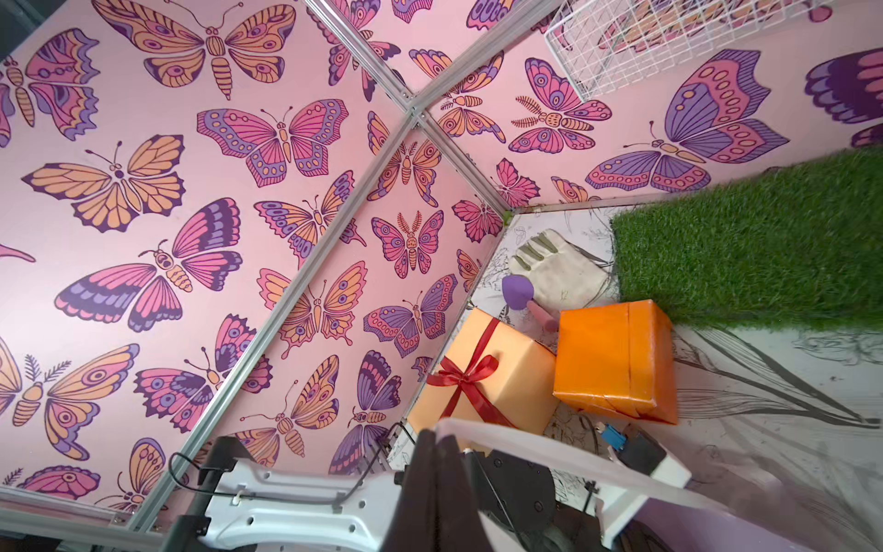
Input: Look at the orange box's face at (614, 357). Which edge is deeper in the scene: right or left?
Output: Left
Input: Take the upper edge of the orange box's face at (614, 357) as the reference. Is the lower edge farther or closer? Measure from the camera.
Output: Closer
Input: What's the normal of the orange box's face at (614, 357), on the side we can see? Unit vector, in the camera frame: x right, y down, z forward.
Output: x=-0.69, y=-0.52, z=-0.49
